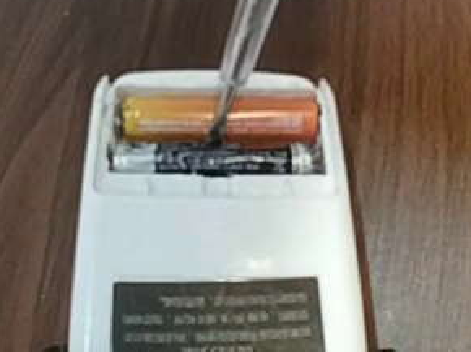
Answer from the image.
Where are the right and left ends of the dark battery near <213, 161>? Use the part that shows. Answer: <315, 163> and <111, 157>
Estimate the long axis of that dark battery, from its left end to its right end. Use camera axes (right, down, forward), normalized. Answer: [1.00, 0.03, -0.03]
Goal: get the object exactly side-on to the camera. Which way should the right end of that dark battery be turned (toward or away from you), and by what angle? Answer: Turn it away from me by 4 degrees.
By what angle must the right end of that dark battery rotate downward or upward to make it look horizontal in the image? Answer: Turn it up by 2 degrees.
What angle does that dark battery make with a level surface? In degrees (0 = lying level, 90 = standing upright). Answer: 19 degrees.
